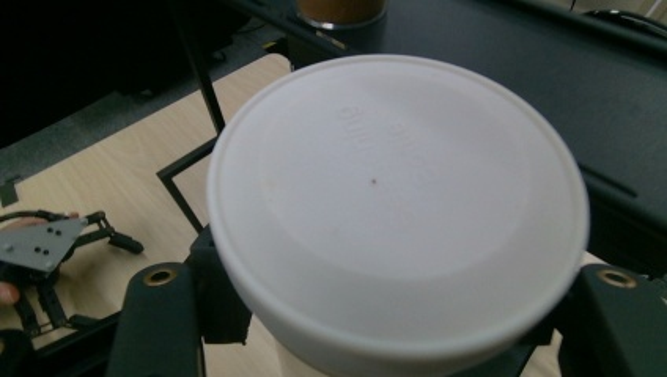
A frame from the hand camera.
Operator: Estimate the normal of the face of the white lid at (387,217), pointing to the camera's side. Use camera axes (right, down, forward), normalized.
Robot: (0.00, -0.57, -0.82)
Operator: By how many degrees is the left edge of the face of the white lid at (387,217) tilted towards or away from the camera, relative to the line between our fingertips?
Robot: 0 degrees.
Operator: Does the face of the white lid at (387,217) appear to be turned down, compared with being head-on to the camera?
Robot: Nope.
